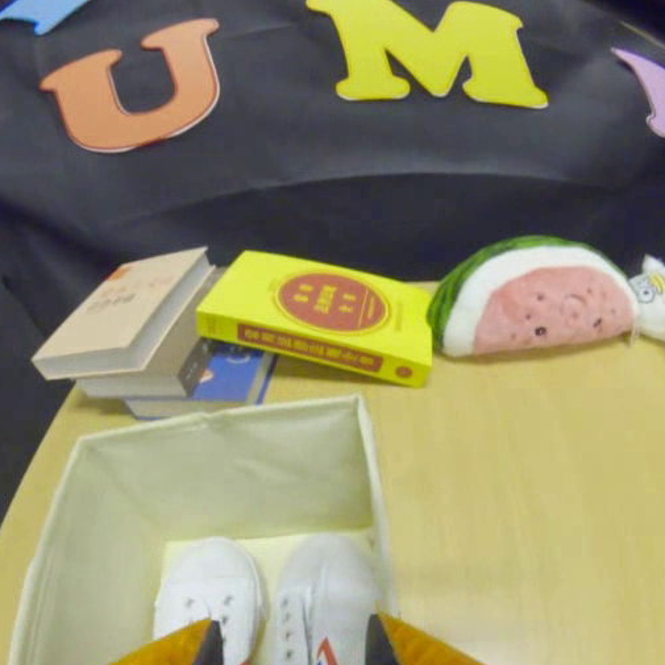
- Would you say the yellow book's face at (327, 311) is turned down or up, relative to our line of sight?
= Up
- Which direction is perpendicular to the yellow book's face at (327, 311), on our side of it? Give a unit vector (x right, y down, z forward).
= x=0.18, y=-0.74, z=-0.64
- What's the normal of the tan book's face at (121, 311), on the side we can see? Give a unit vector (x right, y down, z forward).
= x=-0.13, y=-0.80, z=-0.59
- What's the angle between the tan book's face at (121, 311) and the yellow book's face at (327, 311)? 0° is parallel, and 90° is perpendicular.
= 19°
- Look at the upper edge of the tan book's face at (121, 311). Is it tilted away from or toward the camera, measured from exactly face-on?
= Away
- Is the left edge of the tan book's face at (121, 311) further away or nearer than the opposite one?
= Further away
